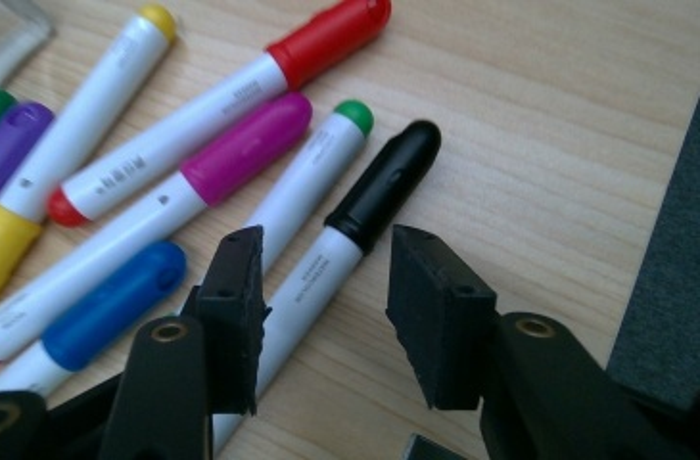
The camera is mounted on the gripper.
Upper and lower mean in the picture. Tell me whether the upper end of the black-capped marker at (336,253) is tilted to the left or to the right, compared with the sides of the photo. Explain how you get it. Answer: Ends: upper (429,121); lower (243,383)
Result: Right.
